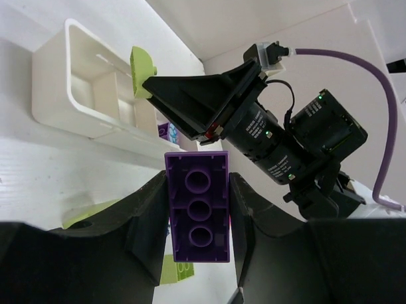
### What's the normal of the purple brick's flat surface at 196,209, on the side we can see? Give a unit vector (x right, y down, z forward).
(-0.12, 0.12, -0.99)

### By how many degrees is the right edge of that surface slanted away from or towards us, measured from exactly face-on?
Towards by 9°.

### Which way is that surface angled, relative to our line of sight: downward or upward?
Down.

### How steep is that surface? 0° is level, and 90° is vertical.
79°.

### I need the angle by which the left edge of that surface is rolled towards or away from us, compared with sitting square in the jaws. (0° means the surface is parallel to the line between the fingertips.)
Away by 4°.

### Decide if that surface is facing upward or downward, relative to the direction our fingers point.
Up.

